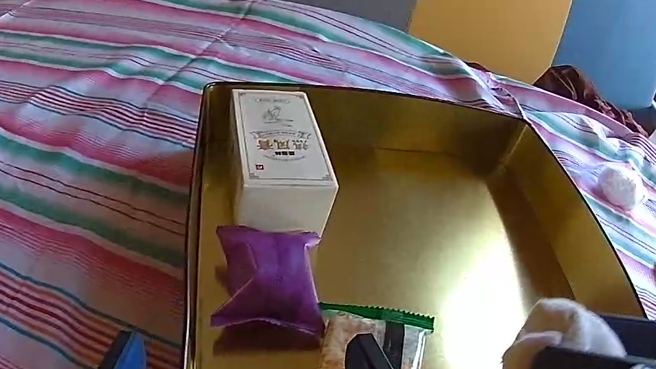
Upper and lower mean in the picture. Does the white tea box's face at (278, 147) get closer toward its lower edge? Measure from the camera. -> Yes
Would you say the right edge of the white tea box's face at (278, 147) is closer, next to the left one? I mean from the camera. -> No
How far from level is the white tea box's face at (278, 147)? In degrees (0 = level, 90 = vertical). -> 1°
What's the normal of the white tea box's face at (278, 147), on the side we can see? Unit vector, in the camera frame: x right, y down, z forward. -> [0.22, -0.72, -0.65]
